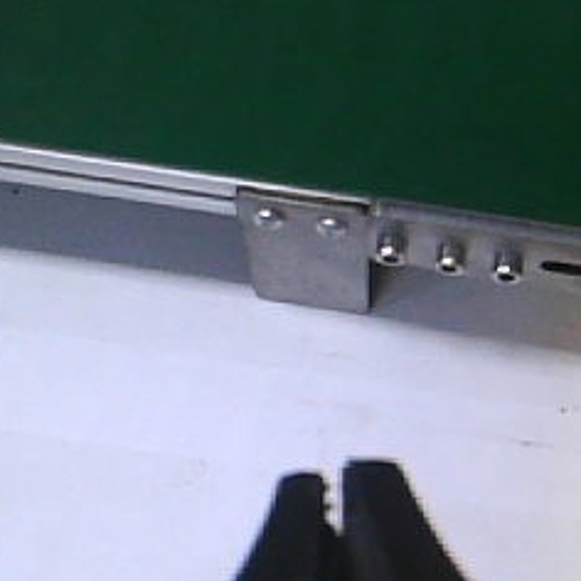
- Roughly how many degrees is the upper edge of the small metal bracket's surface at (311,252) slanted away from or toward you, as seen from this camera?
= 67 degrees toward
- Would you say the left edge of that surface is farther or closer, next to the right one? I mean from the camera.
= farther
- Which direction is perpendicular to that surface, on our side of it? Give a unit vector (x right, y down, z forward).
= (-0.20, 0.91, -0.35)
